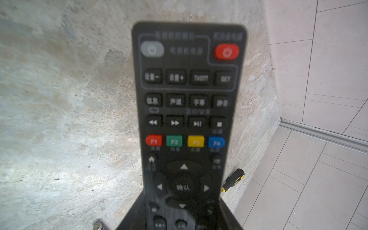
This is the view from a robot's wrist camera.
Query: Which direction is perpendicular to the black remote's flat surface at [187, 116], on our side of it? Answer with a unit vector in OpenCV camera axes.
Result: x=0.06, y=0.25, z=-0.97
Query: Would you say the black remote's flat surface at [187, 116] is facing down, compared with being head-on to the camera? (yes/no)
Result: yes
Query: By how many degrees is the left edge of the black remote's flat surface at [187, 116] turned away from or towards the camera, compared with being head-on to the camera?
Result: 5° towards the camera
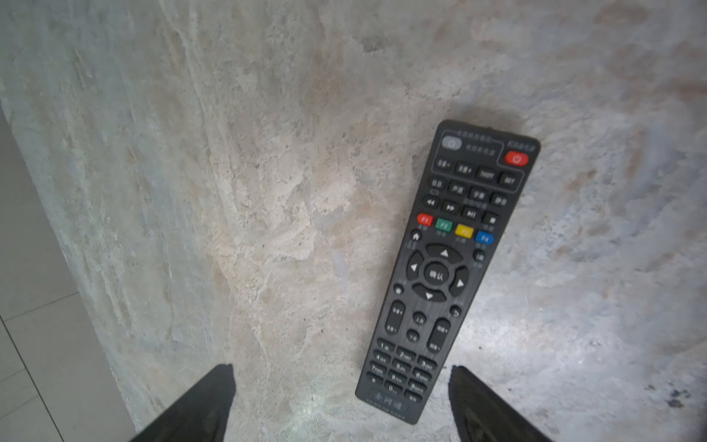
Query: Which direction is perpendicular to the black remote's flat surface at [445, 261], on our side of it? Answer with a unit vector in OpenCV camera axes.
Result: x=-0.25, y=0.22, z=-0.94
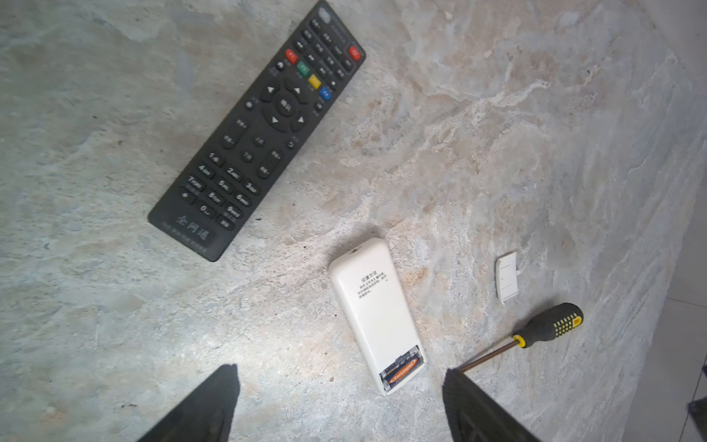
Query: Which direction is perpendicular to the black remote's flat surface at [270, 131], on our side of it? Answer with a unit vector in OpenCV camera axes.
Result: x=0.42, y=0.08, z=-0.91
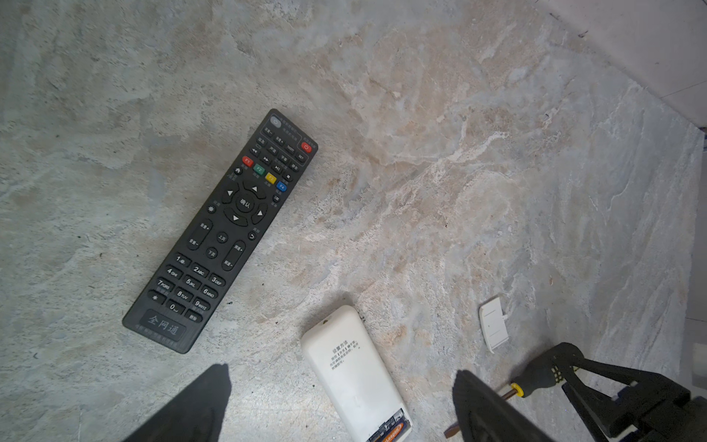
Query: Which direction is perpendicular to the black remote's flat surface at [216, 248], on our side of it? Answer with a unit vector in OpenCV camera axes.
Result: x=0.37, y=-0.06, z=-0.93
